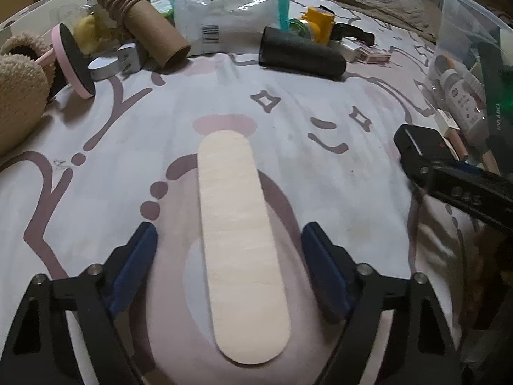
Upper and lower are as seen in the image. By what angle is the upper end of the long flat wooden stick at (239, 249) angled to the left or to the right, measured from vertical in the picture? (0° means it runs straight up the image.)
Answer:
left by 9°
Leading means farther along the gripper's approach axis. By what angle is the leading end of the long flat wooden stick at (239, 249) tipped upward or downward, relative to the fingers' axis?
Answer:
up by 40°
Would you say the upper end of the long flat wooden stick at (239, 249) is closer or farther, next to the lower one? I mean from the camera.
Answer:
farther
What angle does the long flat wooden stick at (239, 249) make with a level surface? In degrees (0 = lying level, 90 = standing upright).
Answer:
2°
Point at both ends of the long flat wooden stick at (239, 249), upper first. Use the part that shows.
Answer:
(220, 130) and (258, 364)
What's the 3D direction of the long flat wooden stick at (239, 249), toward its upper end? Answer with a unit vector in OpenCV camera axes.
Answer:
[-0.20, -0.87, 0.44]
